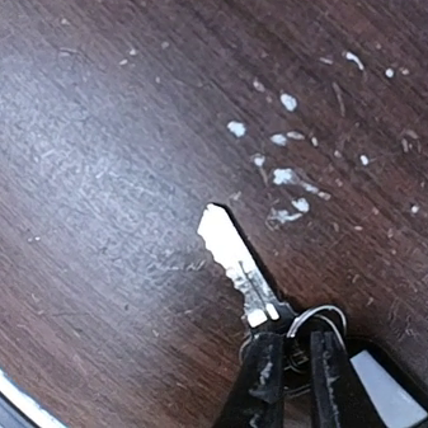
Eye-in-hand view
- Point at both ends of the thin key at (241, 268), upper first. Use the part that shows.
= (205, 206) and (279, 329)
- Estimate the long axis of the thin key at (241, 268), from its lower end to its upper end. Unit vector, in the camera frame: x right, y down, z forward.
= [-0.49, -0.87, -0.09]
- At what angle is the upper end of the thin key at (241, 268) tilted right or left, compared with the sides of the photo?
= Left by 31 deg.
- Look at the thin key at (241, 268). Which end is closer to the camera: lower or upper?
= The upper end.
